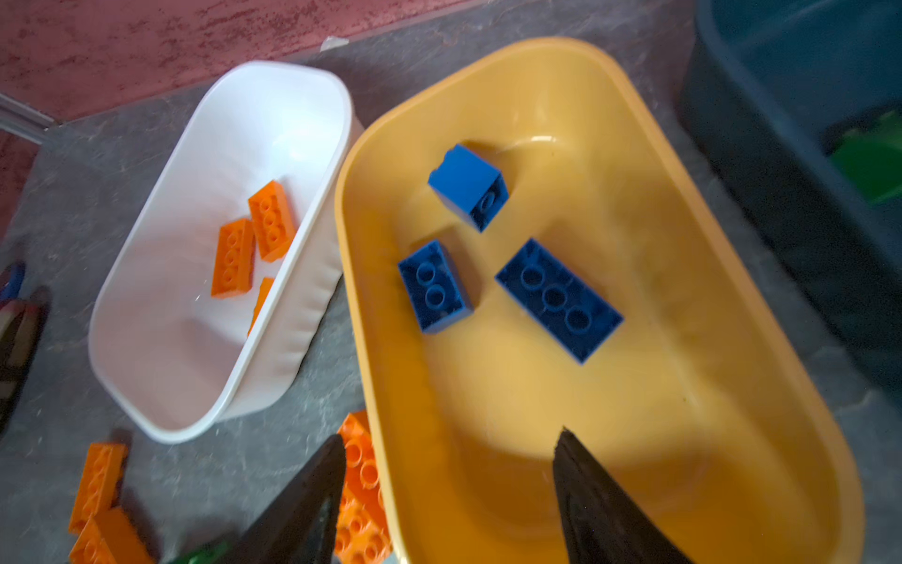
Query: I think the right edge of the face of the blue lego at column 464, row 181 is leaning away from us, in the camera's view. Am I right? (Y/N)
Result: N
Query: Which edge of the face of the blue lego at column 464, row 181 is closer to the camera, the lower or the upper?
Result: lower
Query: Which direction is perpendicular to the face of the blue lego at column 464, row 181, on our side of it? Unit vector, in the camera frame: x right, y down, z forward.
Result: x=-0.32, y=-0.22, z=-0.92
